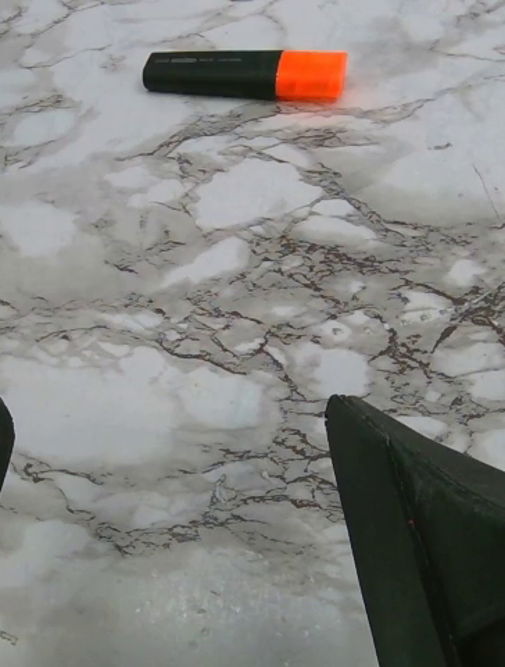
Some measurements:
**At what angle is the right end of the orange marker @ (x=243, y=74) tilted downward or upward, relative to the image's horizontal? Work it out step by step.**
Ends: right (x=344, y=80); left (x=143, y=69)
Result: down by 3 degrees

